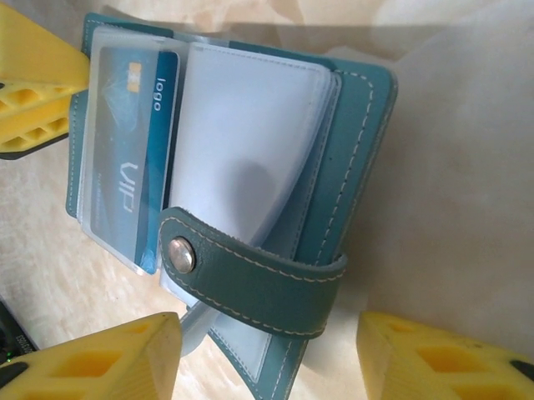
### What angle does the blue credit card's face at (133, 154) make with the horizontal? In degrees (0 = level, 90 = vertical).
3 degrees.

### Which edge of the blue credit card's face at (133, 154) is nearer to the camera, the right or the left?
The right edge.

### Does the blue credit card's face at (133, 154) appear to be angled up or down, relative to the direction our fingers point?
Up.

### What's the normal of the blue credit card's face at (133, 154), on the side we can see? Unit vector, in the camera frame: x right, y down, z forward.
x=-0.59, y=0.09, z=-0.80

